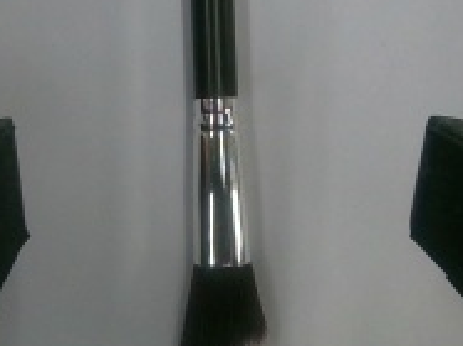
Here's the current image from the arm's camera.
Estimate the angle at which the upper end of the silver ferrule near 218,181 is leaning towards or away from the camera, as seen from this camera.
5 degrees towards.
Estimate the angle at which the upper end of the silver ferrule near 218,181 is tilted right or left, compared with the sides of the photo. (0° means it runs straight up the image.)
3 degrees left.
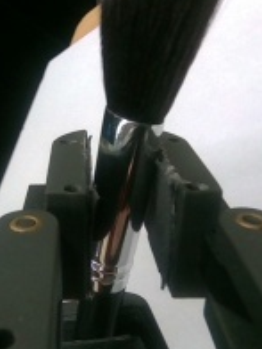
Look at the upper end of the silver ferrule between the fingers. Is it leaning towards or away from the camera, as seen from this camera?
Towards.
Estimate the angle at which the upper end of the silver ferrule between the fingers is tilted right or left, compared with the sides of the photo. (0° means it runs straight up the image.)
5 degrees right.
